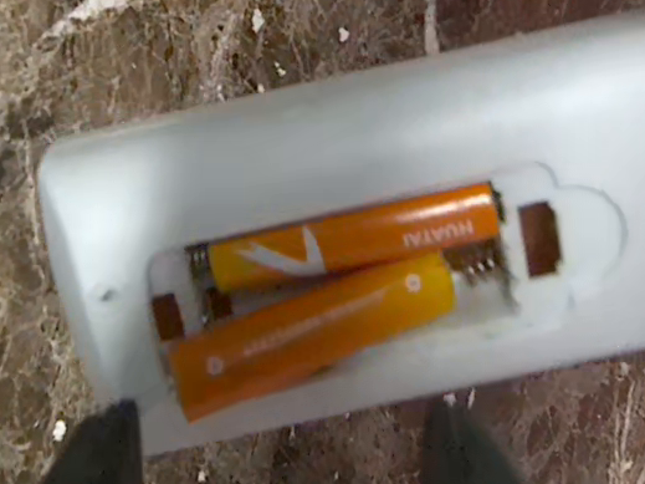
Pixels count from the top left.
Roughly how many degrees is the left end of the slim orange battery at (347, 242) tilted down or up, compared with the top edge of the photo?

down by 13 degrees

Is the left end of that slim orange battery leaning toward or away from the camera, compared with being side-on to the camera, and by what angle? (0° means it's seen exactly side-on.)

0 degrees

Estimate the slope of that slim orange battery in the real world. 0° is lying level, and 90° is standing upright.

24 degrees

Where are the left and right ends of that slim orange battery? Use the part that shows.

(197, 276) and (498, 207)

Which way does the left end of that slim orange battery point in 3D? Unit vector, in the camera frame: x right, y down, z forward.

(-0.98, 0.21, 0.04)

